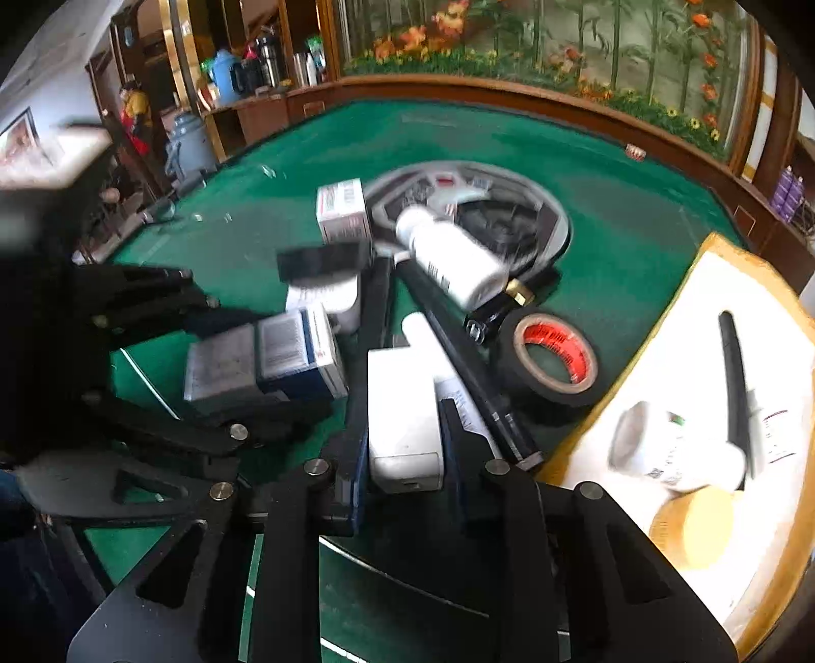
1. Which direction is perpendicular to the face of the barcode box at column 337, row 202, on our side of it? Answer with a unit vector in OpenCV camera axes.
(-0.10, -0.59, -0.80)
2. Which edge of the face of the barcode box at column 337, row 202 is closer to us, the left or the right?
the right edge
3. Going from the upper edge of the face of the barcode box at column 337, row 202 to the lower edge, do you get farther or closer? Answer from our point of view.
closer
